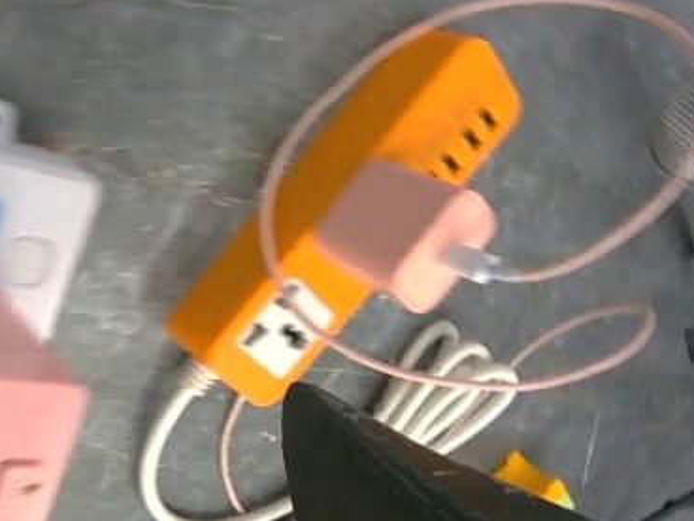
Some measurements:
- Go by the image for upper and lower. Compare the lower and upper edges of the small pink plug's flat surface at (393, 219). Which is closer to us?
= Lower.
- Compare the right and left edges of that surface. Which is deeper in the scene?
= Left.
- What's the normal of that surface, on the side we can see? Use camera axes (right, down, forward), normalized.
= (-0.47, -0.50, -0.73)
